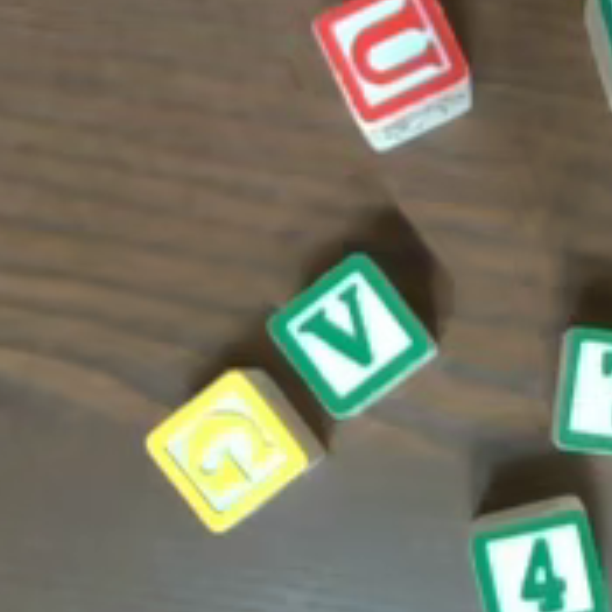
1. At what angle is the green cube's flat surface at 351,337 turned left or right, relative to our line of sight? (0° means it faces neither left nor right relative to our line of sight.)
8 degrees left
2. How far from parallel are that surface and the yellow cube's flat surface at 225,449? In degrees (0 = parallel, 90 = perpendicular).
2 degrees
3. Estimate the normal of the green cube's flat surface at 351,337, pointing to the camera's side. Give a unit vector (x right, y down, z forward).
[-0.18, -0.06, -0.98]
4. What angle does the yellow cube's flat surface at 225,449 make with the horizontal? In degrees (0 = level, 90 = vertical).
1 degree
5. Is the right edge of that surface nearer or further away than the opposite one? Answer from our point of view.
Nearer
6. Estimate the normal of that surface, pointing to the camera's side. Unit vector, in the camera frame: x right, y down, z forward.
[-0.16, -0.04, -0.99]
